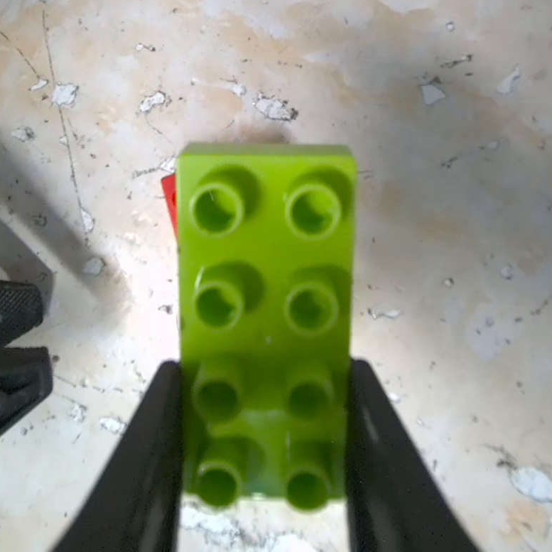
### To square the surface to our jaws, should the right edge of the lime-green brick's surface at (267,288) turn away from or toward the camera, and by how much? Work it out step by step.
Normal (right, down, forward): [0.03, 0.35, -0.93]
Line between the fingertips: [1.00, 0.00, 0.05]
Result: turn it away from the camera by 1°

